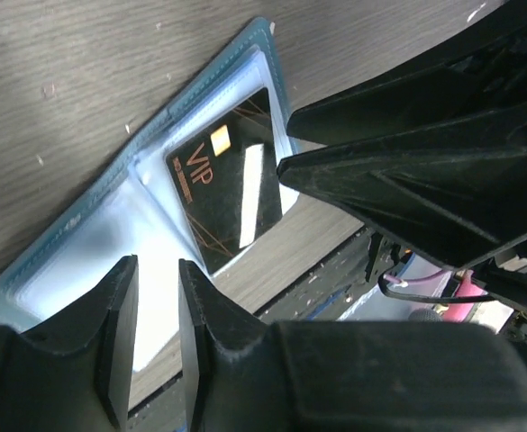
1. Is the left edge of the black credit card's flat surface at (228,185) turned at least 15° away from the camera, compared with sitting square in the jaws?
no
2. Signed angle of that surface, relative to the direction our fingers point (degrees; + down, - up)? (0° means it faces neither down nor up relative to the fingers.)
-15
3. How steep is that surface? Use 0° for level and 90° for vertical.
4°
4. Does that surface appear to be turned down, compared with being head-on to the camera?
yes
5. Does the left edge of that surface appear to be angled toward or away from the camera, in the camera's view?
toward
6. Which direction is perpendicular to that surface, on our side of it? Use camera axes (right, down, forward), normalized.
x=0.71, y=0.48, z=-0.52
